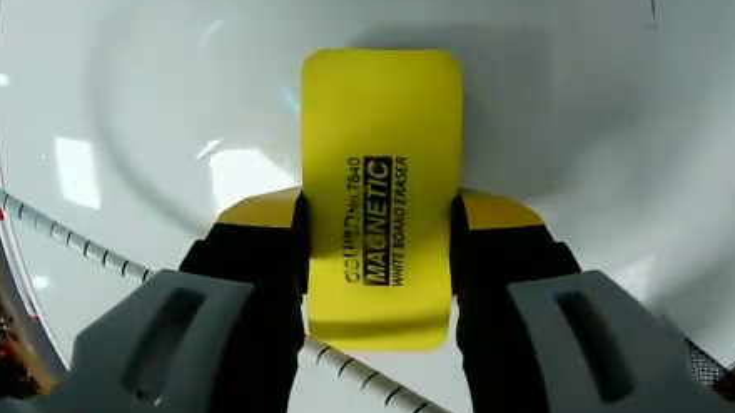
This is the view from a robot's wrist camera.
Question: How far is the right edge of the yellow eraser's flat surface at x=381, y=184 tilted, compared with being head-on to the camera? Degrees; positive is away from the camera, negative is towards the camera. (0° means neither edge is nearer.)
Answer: 2

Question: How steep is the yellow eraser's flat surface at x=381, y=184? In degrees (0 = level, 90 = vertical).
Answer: 7 degrees

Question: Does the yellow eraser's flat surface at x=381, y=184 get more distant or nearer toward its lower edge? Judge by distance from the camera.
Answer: more distant

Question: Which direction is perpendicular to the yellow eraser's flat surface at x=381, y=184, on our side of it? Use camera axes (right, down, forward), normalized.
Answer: x=0.00, y=0.26, z=-0.96

